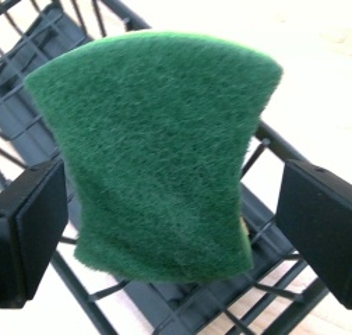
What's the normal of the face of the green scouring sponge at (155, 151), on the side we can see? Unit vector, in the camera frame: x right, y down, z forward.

(-0.03, 0.48, -0.88)

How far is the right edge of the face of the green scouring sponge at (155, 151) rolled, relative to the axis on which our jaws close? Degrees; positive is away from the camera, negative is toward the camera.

-7

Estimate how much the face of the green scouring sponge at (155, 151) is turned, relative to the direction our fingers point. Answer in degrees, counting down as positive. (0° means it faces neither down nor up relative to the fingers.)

11

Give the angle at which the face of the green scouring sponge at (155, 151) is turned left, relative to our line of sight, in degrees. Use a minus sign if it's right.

6

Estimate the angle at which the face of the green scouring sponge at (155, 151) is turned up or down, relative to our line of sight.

26 deg down

